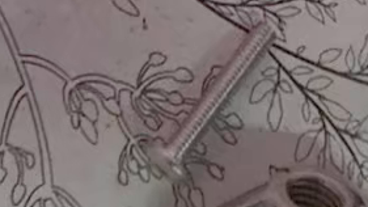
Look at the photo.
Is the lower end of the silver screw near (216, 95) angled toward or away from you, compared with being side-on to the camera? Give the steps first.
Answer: Ends: lower (158, 174); upper (271, 20)
Axis, upper to lower (right, down, forward): (-0.62, 0.76, -0.21)
Result: Toward me.
